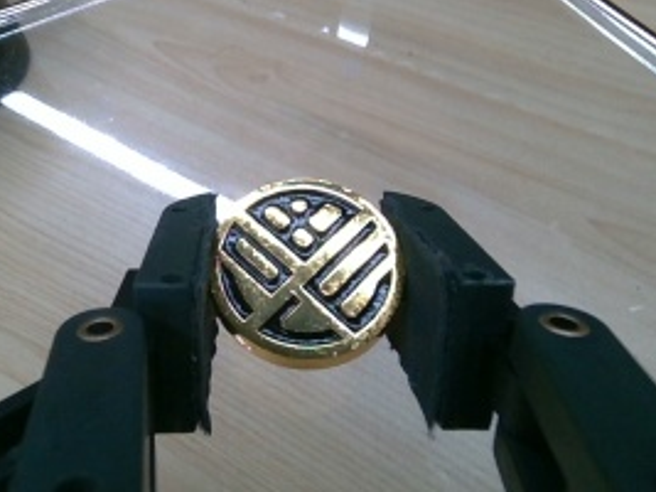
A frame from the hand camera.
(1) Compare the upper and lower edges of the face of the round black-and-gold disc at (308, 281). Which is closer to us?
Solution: lower
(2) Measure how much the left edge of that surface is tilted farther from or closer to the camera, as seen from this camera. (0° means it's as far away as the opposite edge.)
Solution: 0 degrees
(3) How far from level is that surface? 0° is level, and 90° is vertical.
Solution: 4 degrees
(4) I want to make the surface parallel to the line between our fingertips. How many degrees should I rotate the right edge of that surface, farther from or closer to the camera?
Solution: turn it farther from the camera by 6 degrees
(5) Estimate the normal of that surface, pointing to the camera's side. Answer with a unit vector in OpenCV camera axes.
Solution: [0.03, -0.42, -0.91]
